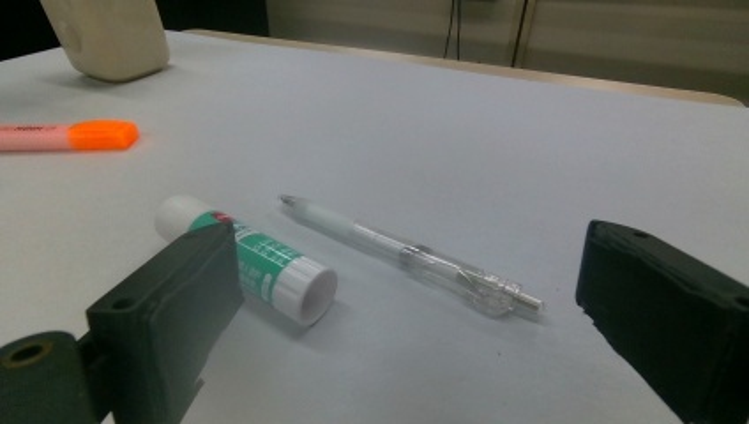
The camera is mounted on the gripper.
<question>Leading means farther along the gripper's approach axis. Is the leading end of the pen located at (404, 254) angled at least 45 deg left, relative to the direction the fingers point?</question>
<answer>Yes.</answer>
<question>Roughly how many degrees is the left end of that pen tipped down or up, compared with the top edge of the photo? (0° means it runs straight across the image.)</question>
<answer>24 deg up.</answer>
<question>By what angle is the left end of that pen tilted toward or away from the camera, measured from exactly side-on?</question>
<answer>24 deg away from the camera.</answer>
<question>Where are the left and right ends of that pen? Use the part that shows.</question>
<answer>(278, 199) and (540, 313)</answer>
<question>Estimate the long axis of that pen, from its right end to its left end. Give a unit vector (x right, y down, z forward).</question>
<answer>[-0.83, -0.33, 0.46]</answer>
